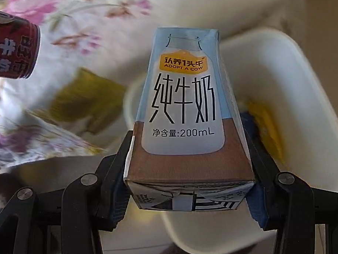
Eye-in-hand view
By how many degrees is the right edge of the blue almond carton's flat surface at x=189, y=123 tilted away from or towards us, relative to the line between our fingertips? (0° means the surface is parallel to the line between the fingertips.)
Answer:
0°
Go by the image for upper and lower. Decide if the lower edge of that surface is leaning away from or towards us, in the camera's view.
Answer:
towards us
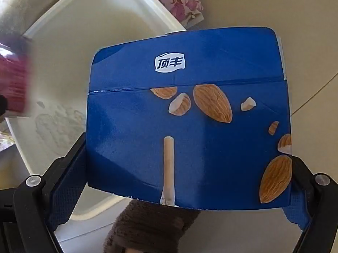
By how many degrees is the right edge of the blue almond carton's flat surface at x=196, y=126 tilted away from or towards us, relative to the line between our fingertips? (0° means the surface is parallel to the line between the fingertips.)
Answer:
17° towards us
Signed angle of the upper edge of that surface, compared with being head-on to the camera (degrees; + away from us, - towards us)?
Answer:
3
